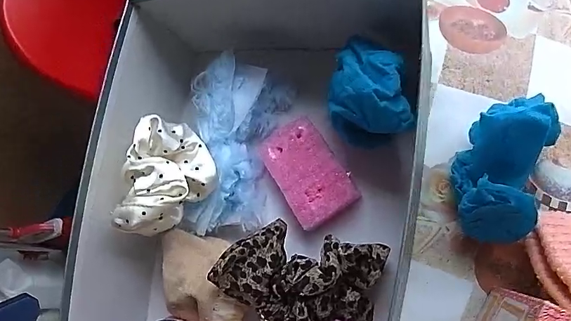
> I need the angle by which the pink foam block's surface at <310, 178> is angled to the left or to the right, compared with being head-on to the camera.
15 deg left
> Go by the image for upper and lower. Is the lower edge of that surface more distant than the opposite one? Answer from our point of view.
no
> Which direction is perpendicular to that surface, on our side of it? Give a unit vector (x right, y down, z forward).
x=-0.31, y=-0.25, z=-0.92
